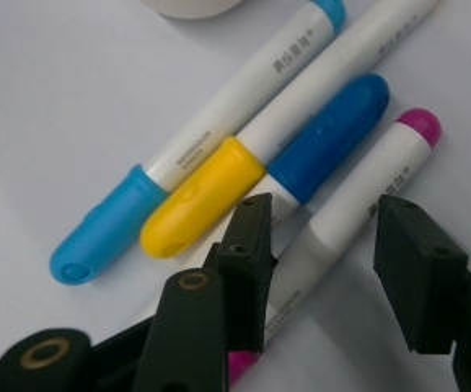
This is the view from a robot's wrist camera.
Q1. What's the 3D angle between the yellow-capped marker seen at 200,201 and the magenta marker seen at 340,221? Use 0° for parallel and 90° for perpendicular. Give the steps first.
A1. Ends: right 250,152; left 147,254
Axis, left to right (right, down, forward): (0.71, -0.70, -0.10)
Other ends: upper 431,113; lower 251,326
Other axis, lower to upper: (0.65, -0.76, -0.07)
Result: 5°

